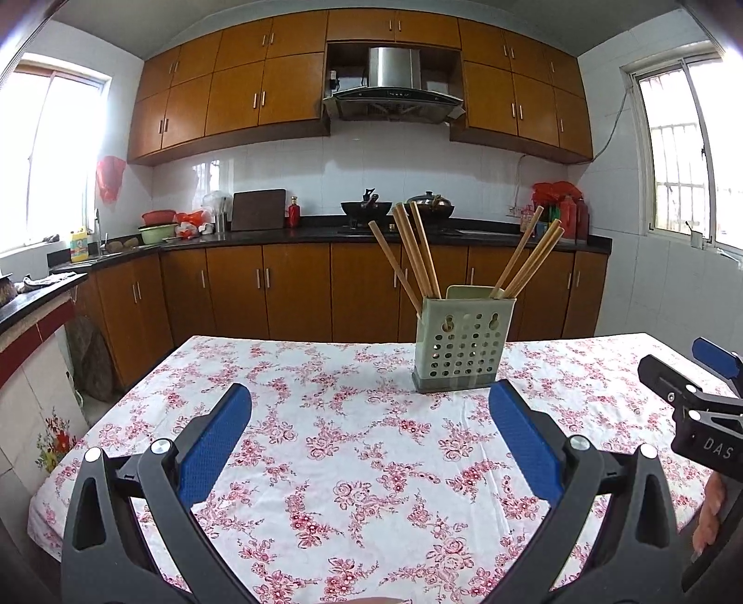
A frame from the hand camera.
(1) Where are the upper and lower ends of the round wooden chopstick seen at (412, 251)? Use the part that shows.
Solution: (395, 204) and (428, 298)
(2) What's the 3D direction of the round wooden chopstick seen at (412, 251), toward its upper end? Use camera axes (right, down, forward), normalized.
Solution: (-0.36, -0.83, -0.42)
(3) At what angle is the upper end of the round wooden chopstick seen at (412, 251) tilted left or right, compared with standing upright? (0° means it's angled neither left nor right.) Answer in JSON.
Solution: {"direction": "left", "degrees": 22}
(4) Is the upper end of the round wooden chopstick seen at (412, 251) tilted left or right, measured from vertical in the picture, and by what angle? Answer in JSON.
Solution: {"direction": "left", "degrees": 19}
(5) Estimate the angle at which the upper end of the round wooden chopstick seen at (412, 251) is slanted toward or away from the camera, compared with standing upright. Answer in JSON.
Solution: {"direction": "toward", "degrees": 13}
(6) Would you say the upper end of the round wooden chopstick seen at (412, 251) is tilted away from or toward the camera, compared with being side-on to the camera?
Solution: toward
